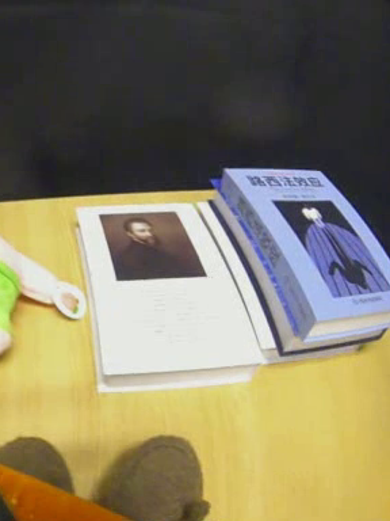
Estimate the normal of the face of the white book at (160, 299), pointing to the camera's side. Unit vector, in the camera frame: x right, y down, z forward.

x=0.19, y=-0.74, z=-0.65

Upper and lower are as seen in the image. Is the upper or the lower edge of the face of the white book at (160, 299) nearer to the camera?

Lower

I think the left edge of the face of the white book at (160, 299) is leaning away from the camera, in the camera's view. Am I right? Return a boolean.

False

